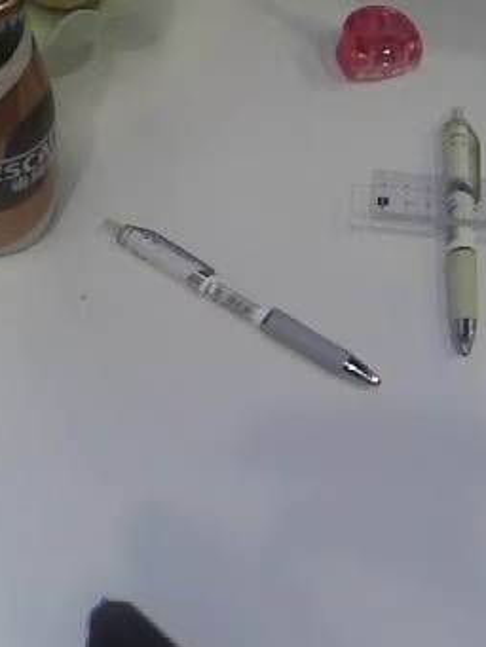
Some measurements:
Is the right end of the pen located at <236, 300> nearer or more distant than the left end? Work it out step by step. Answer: Ends: right <376, 386>; left <106, 220>
Axis, left to right (right, down, forward): x=0.80, y=0.55, z=-0.25
Result: nearer
